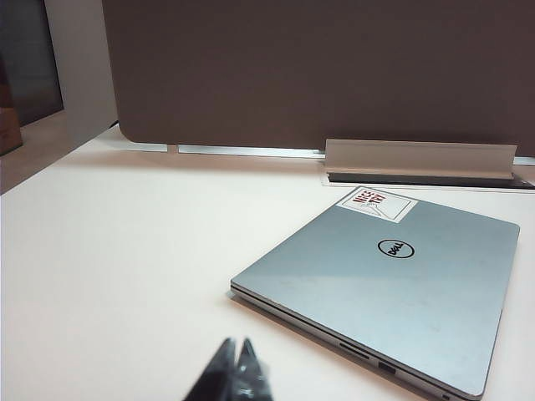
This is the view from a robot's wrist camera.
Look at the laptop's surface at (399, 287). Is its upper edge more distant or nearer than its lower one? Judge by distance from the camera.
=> more distant
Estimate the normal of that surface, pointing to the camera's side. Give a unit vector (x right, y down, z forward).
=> (0.03, -0.92, -0.40)
